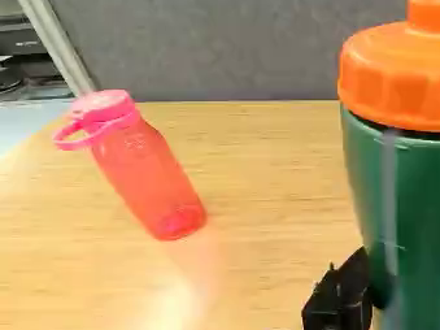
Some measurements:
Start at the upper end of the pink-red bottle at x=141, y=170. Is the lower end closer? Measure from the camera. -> No.
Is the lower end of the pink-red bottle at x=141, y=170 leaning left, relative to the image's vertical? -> No.
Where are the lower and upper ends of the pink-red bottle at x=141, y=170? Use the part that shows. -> x=187, y=234 and x=90, y=94
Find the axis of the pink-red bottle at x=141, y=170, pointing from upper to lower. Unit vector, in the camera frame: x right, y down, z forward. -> [0.34, 0.81, 0.47]
